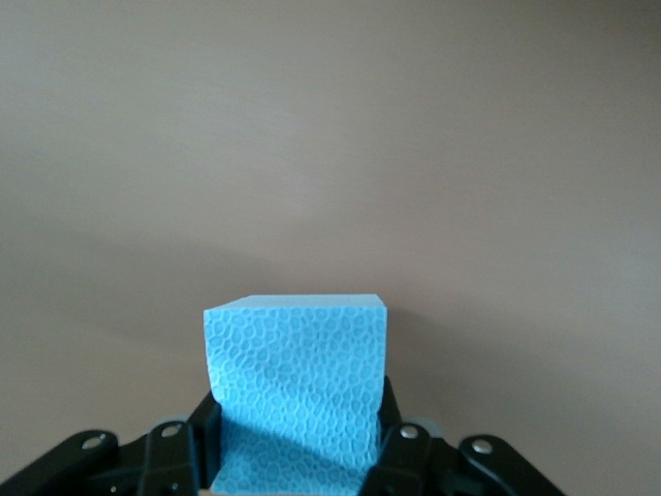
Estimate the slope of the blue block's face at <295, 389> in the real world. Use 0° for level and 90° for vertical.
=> 2°
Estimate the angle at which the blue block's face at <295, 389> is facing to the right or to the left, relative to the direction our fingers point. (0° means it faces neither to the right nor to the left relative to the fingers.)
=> 2° left
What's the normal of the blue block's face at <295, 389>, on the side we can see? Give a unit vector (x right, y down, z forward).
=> x=-0.03, y=0.02, z=-1.00
